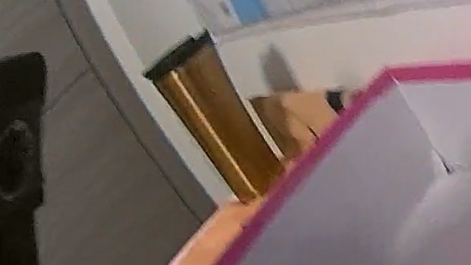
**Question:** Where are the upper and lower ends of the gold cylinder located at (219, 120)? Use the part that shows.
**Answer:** (178, 45) and (265, 193)

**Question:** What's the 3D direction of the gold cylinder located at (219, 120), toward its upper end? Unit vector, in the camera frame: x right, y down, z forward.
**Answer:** [-0.52, -0.79, -0.34]

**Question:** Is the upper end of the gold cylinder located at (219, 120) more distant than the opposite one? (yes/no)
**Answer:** no

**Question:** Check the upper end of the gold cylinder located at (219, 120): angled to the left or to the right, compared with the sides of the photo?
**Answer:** left

